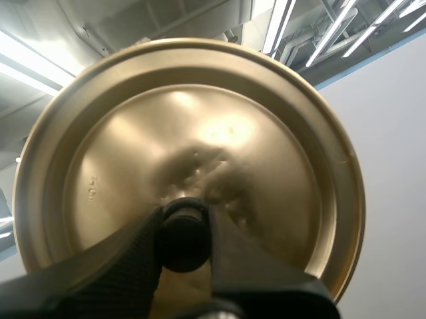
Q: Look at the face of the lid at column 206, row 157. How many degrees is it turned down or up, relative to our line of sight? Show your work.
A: Normal (right, down, forward): [-0.02, 0.09, -1.00]
Result: 5° down
